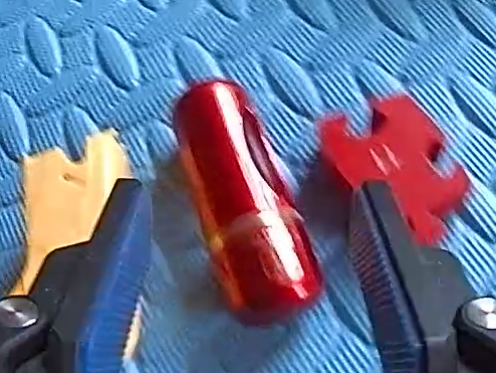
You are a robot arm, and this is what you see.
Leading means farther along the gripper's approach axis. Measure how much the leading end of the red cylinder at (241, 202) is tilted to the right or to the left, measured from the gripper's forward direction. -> 20° to the left
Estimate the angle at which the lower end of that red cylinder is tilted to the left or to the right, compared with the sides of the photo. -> 17° to the right
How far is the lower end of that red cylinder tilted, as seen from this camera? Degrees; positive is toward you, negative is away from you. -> 21
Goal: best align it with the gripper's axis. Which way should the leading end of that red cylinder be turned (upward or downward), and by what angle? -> turn it 38° downward
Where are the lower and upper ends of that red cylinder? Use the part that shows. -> (278, 321) and (205, 81)
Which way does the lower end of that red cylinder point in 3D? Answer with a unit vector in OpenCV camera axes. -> [0.27, 0.89, -0.37]
